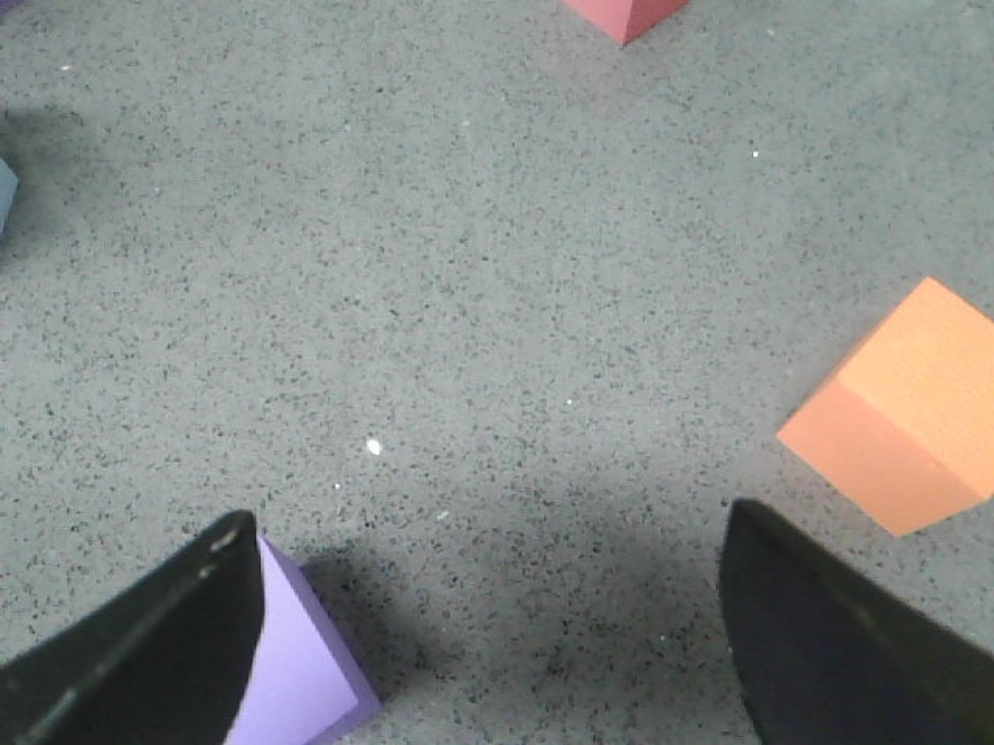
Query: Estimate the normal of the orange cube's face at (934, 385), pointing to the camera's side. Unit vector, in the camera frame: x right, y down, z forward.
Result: x=0.01, y=-0.42, z=-0.91
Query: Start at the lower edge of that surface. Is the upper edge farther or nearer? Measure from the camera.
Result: farther
